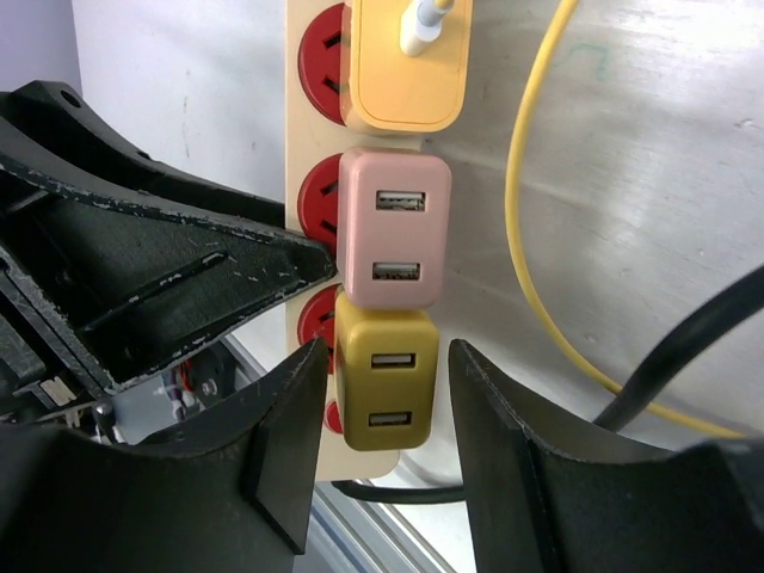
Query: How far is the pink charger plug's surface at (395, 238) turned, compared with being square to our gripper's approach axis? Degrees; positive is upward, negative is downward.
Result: 37
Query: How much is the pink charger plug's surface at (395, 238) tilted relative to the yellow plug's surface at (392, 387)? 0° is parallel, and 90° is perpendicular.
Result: 3°
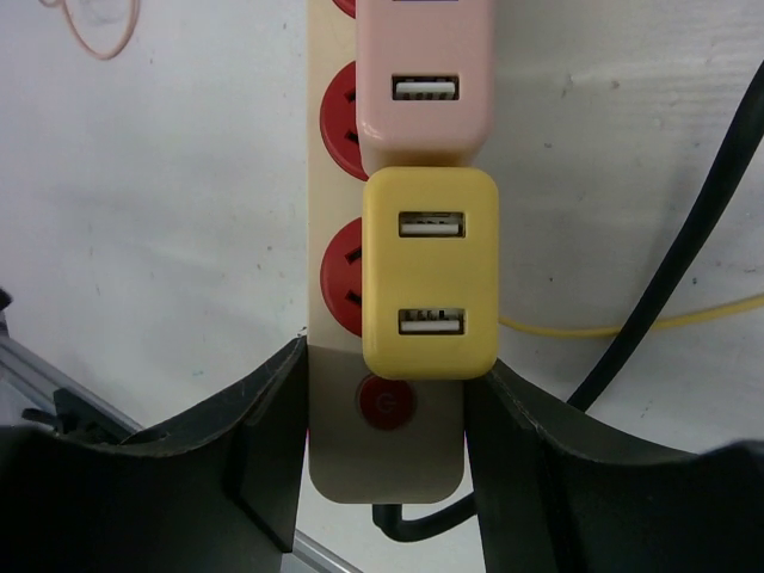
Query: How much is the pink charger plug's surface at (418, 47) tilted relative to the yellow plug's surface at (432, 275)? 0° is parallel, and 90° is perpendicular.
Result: 2°
